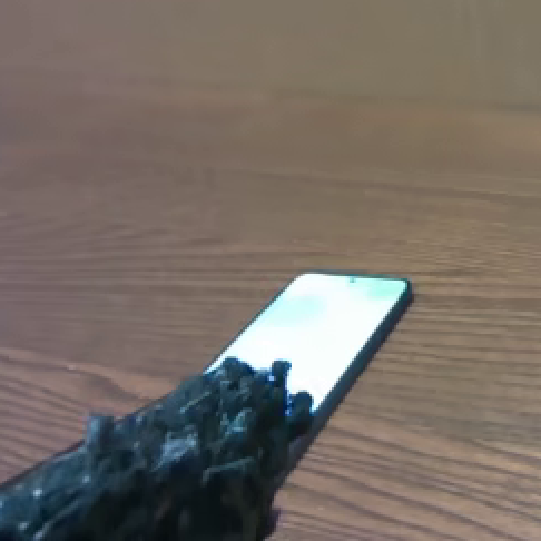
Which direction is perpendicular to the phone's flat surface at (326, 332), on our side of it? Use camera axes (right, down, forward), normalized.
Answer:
[-0.27, -0.82, -0.50]
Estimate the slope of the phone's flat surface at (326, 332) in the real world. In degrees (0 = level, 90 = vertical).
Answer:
1°.
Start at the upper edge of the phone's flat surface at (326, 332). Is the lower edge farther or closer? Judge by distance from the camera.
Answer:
Closer.
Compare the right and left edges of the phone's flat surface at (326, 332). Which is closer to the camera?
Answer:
The right edge.
